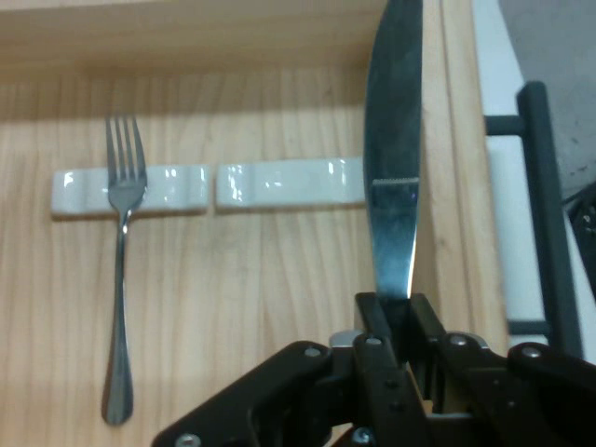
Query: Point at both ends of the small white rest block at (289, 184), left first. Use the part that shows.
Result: (216, 189) and (363, 179)
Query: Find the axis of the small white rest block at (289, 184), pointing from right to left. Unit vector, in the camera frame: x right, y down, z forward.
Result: (-1.00, 0.06, 0.06)
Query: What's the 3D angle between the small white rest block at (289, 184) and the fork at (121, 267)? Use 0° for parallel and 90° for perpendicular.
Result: 88 degrees.
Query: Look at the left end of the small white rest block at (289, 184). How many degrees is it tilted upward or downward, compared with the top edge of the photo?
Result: 4 degrees down.
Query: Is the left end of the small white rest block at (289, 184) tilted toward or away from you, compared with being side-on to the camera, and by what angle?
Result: 4 degrees away.
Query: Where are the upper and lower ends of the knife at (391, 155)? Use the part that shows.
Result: (389, 0) and (394, 299)
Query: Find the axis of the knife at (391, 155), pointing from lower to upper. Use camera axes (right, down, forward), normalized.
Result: (-0.04, -0.99, -0.14)
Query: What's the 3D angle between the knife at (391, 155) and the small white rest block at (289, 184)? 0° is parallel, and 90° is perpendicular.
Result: 88 degrees.
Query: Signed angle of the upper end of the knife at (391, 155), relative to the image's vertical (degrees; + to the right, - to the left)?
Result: -1
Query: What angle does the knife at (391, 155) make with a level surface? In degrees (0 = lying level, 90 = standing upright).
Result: 22 degrees.
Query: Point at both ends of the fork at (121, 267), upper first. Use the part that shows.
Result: (125, 116) and (115, 424)
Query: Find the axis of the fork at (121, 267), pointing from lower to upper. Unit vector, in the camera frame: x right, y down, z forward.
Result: (-0.02, -0.98, 0.17)
